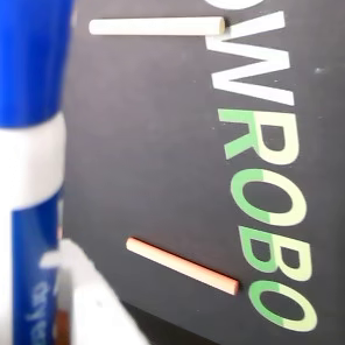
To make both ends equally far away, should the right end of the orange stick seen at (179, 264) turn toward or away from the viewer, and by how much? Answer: Turn it away from the viewer by 19°.
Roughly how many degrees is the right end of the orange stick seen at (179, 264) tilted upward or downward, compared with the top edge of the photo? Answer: Downward by 23°.
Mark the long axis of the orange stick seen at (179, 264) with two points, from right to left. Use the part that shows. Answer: (237, 288) and (126, 242)
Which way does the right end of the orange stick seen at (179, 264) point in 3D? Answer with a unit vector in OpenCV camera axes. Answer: [0.90, 0.21, -0.38]
